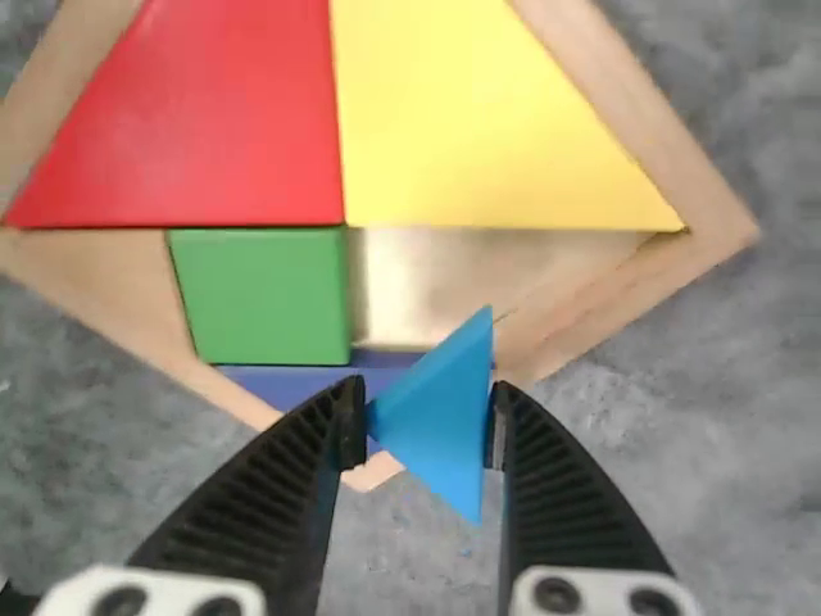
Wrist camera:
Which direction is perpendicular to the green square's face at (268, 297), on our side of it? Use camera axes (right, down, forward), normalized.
x=-0.01, y=0.54, z=-0.84
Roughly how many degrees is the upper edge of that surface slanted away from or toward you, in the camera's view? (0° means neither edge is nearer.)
33° toward
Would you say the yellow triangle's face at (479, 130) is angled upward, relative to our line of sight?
No
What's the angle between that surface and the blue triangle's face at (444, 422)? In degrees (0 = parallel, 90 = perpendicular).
12°
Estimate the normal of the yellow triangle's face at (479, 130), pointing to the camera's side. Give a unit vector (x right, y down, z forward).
x=-0.03, y=0.53, z=-0.85
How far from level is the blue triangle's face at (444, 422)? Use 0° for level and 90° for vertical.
14°
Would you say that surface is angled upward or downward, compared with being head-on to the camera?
Down
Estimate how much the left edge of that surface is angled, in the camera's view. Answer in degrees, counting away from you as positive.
8
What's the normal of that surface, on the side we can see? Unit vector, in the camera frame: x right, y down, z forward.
x=-0.16, y=0.38, z=-0.91
